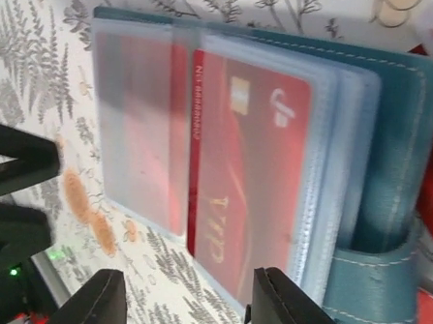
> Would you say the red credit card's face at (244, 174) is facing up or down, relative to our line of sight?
down
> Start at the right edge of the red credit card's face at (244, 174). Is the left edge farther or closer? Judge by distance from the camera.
farther
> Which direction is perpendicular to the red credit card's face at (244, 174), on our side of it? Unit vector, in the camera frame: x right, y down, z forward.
(-0.80, 0.21, -0.56)
